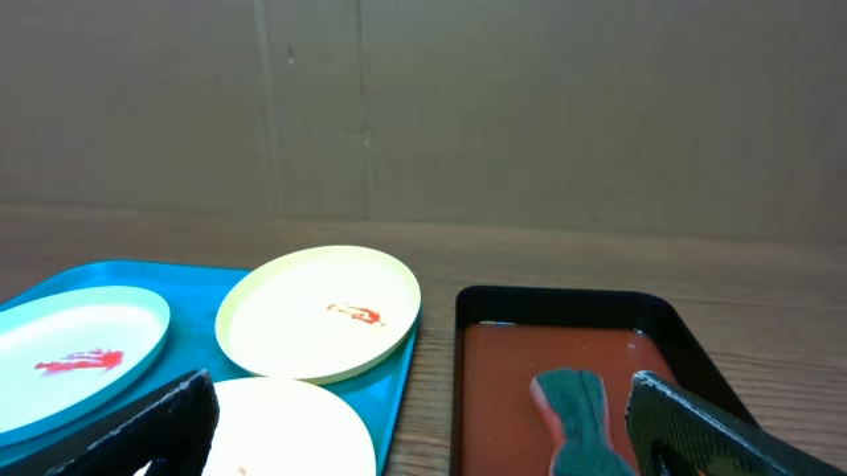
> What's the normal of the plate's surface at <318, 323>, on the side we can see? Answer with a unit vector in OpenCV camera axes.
x=-0.01, y=-0.87, z=-0.49
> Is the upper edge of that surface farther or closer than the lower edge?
farther
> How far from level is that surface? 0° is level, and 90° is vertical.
5 degrees
